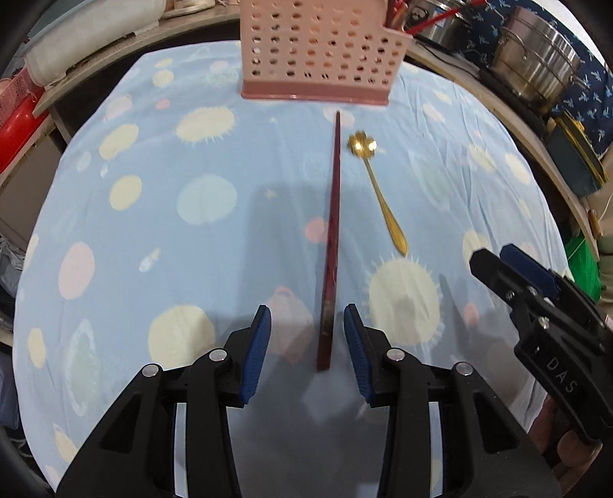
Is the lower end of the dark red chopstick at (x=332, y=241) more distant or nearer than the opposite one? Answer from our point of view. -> nearer
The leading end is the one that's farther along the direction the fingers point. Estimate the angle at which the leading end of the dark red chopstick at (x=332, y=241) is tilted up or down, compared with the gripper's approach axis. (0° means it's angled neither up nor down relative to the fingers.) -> 48° up
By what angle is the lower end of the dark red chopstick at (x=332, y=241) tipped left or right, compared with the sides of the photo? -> 4° left
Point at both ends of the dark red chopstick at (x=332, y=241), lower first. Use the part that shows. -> (x=321, y=372) and (x=338, y=111)
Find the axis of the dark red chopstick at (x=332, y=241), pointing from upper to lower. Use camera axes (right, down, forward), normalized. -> (-0.11, 0.89, -0.44)
